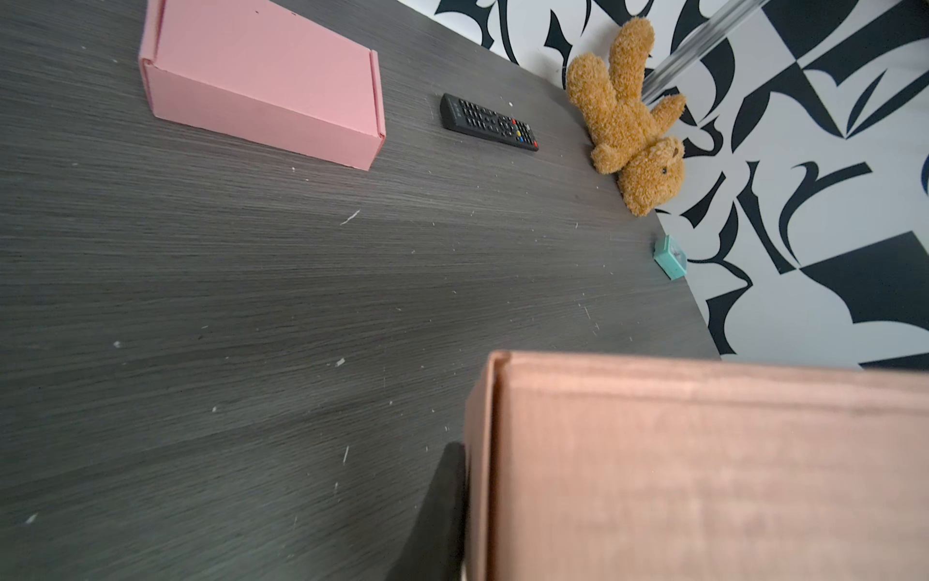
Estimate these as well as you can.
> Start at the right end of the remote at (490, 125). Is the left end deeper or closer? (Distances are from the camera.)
closer
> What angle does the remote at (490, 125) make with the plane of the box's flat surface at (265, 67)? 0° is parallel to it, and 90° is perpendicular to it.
3 degrees
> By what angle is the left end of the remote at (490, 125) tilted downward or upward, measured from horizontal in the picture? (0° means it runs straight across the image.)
18 degrees up
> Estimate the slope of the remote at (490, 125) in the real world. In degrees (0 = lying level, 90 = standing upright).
4 degrees
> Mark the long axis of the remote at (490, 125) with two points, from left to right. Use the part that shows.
(439, 109) and (540, 141)
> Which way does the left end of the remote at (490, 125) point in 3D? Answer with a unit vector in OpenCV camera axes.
(-0.73, 0.12, -0.67)
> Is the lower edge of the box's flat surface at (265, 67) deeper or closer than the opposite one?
closer
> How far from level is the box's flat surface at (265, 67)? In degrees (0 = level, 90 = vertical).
2 degrees
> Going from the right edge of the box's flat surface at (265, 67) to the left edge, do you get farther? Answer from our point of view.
no
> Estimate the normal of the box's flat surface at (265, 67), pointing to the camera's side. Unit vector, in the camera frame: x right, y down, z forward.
(0.56, -0.34, -0.76)
